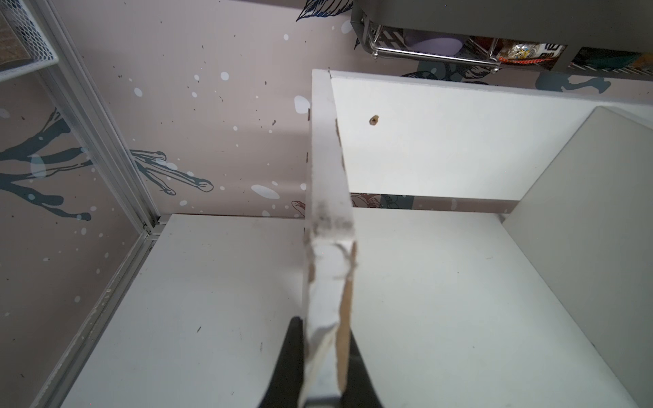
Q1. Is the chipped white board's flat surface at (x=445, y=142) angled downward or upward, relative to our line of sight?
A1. downward

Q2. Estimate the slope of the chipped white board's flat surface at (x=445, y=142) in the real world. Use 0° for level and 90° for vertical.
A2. 88 deg

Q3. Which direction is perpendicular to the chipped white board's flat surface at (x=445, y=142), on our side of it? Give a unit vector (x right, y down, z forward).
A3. [0.06, 0.67, -0.74]

